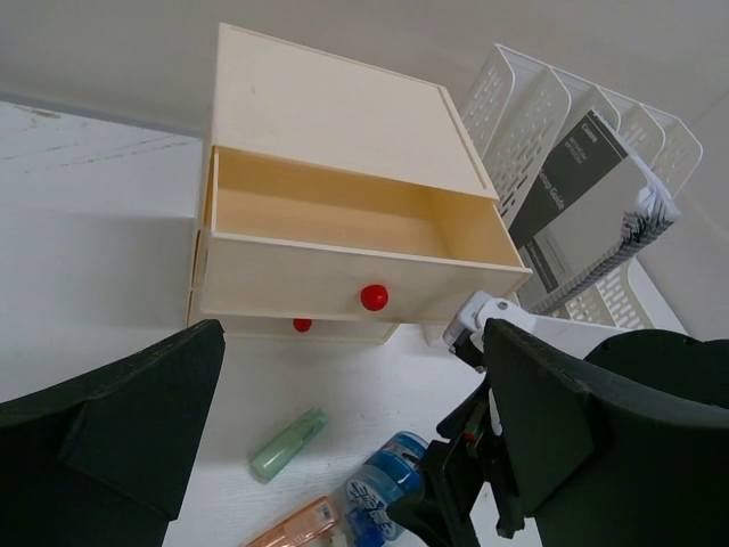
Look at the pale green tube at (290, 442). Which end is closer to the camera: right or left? left
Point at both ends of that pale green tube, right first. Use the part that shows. (323, 412) and (254, 474)
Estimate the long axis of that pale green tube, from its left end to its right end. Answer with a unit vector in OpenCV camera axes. x=0.62, y=-0.40, z=0.68
